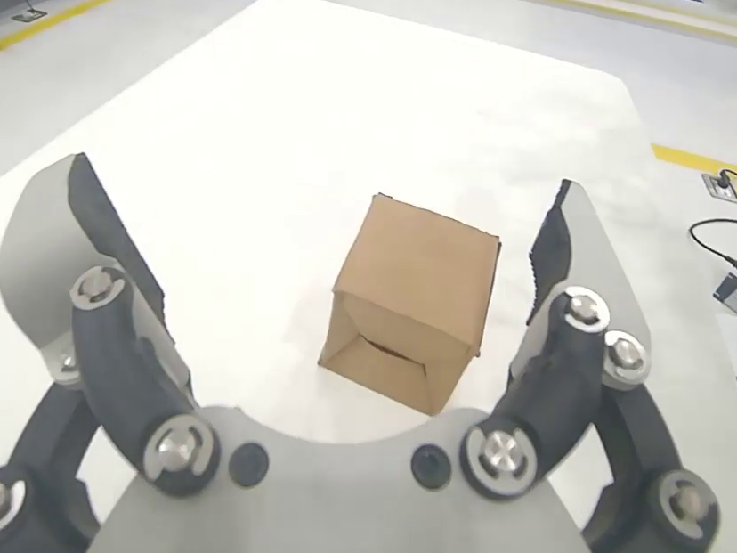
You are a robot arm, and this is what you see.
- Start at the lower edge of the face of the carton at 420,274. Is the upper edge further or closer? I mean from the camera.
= Further
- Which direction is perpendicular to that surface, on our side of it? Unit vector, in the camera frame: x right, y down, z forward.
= (0.16, -0.55, -0.82)
